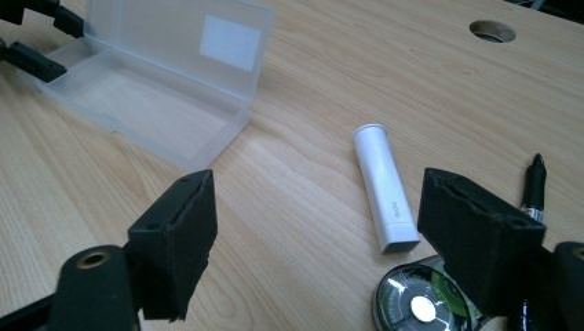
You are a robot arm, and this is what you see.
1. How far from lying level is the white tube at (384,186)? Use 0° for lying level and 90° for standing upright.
2°
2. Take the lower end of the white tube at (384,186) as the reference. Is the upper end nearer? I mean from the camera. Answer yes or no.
no
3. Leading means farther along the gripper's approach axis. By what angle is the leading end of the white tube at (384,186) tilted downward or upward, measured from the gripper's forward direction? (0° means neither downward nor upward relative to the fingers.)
upward by 37°
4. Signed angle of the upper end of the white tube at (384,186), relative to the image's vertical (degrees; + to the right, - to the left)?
-16
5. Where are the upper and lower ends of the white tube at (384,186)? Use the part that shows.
(366,124) and (403,252)
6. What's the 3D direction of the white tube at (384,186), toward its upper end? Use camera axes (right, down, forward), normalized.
x=-0.08, y=-0.82, z=0.57
